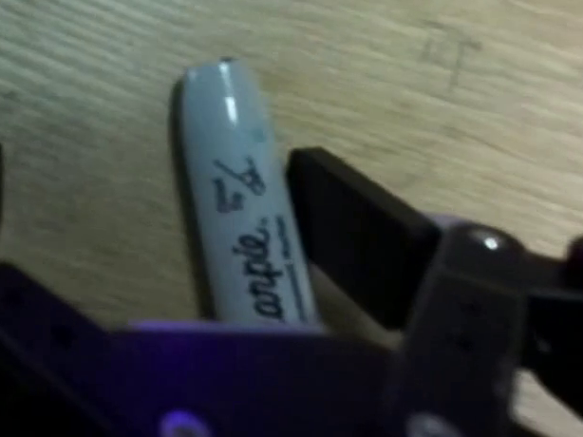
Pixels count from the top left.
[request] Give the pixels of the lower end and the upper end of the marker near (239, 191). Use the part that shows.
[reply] (270, 329) and (210, 61)
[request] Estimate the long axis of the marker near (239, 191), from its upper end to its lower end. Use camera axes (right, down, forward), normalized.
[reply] (0.19, 0.98, 0.04)
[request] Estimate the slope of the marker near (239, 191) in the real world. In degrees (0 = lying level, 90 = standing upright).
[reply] 1 deg
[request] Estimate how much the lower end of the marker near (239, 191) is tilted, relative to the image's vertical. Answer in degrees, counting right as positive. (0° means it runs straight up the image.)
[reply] 13
